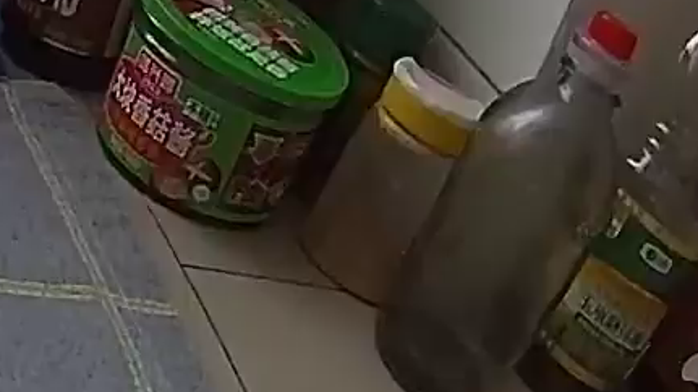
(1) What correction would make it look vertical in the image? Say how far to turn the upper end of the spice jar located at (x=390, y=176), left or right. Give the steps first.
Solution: Ends: upper (x=447, y=73); lower (x=329, y=277)
Result: Turn it left by 30°.
